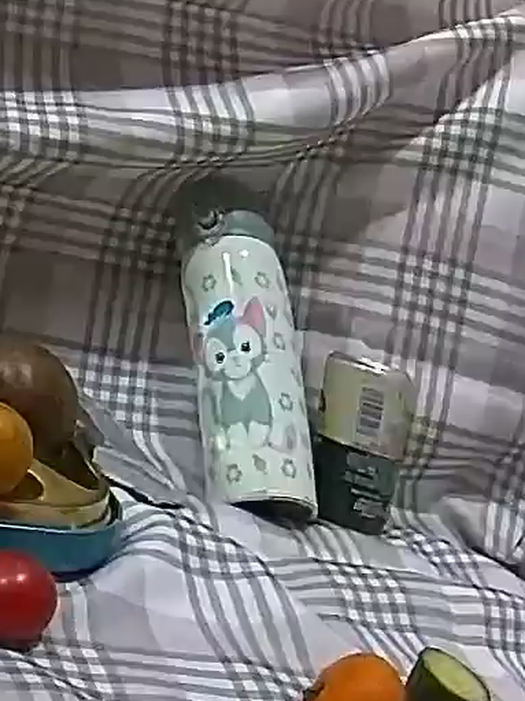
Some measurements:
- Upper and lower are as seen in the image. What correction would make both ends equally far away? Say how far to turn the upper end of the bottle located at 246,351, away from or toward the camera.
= Turn it toward the camera by 26°.
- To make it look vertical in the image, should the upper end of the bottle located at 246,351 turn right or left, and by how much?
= Turn it right by 8°.
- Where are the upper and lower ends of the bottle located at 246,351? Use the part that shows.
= 214,180 and 264,524
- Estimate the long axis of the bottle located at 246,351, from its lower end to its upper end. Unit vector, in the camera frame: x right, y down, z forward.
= (-0.10, -0.90, 0.42)
